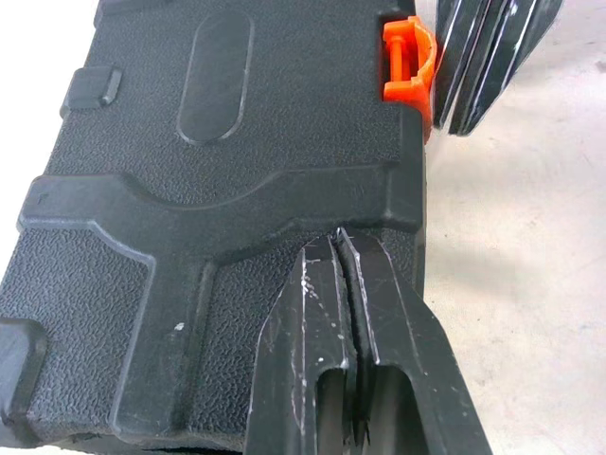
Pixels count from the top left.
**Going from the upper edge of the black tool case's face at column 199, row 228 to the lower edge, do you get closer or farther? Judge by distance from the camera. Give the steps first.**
Normal (right, down, forward): x=-0.19, y=-0.42, z=-0.89
Result: closer

